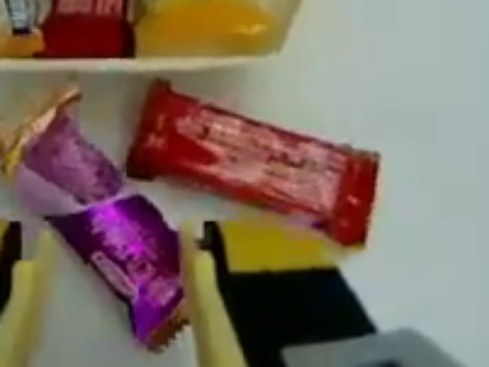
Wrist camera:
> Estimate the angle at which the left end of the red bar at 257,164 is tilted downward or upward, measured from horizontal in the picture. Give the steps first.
Ends: left 135,124; right 379,198
Result: upward by 17°
